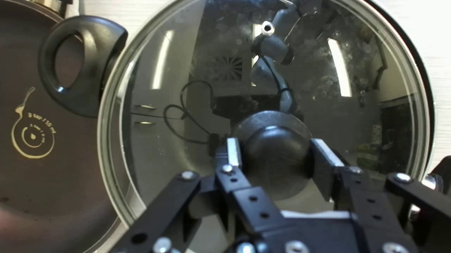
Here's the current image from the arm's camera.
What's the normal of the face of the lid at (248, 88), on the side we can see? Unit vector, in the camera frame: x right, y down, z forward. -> x=0.00, y=0.19, z=-0.98
